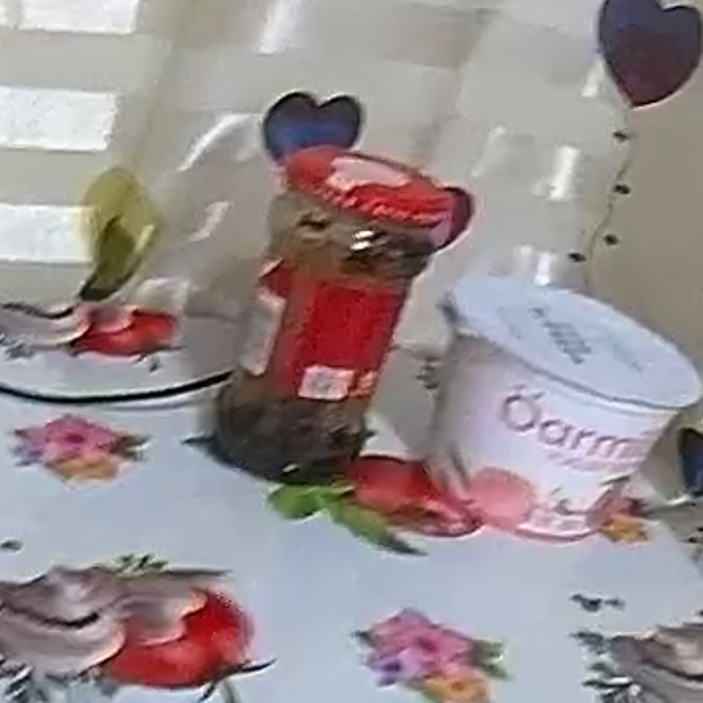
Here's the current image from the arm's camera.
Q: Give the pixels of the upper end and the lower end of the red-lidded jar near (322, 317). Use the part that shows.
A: (375, 156) and (272, 480)
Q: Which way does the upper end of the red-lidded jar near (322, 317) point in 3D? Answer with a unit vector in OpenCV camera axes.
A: x=0.27, y=-0.88, z=-0.38
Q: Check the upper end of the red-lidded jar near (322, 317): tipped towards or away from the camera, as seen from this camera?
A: Towards the camera.
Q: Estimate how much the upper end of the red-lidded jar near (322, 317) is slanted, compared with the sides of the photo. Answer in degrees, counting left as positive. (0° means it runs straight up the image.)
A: -18
